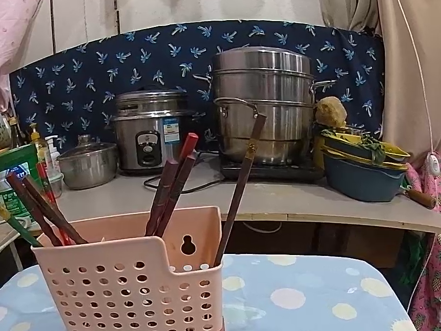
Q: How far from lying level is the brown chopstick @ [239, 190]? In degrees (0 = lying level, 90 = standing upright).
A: 74 deg
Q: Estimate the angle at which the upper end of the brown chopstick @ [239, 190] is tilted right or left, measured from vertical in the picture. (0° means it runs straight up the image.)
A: right by 17 deg
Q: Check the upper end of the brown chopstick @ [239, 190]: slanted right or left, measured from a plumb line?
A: right
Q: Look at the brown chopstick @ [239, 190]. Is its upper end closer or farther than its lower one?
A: closer
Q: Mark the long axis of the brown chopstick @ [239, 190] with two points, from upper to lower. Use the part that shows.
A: [261, 114] and [215, 267]
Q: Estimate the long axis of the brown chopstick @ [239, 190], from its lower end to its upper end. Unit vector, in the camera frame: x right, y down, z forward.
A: x=0.24, y=-0.94, z=-0.25
